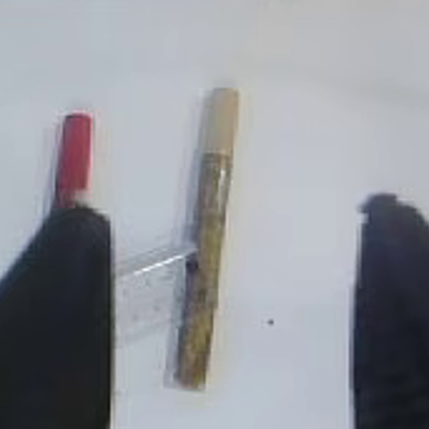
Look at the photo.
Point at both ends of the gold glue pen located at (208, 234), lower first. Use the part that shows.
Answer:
(190, 389) and (225, 88)
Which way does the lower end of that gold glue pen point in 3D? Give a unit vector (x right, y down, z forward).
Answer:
[-0.11, 0.96, -0.26]
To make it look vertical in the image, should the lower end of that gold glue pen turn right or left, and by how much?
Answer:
turn it 7° right
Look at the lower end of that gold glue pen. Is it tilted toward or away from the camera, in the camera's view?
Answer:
toward the camera
